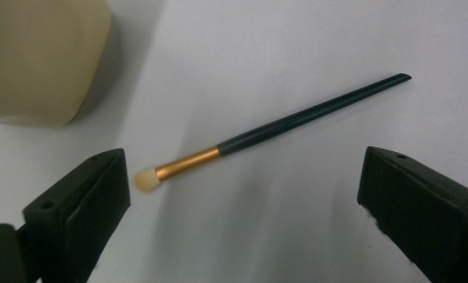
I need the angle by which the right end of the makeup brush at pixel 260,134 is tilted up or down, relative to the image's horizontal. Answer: 22 degrees up.
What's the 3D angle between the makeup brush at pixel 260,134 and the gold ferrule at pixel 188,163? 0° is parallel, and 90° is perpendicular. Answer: 2 degrees.
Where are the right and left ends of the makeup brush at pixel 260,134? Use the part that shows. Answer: 409,74 and 135,184
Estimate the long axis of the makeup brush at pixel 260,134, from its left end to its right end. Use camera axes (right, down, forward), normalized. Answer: (0.93, -0.37, 0.03)
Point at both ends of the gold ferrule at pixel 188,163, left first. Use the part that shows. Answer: 156,175 and 219,151
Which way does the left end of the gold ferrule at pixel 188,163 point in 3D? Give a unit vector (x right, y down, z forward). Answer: (-0.93, 0.36, 0.00)
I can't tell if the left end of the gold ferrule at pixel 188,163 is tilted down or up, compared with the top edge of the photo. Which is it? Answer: Down.
